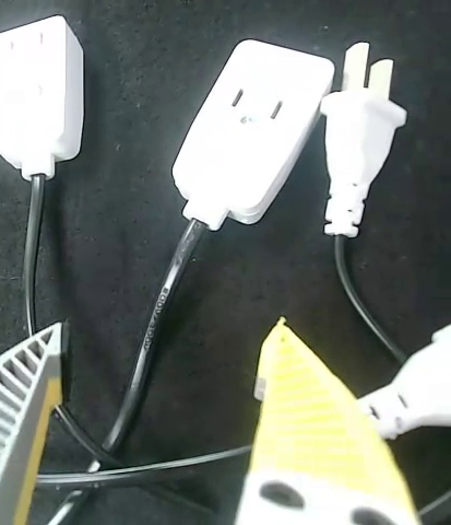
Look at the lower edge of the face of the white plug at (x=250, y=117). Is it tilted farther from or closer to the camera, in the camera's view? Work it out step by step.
Normal (right, down, forward): (-0.04, -0.22, -0.98)
Result: Closer.
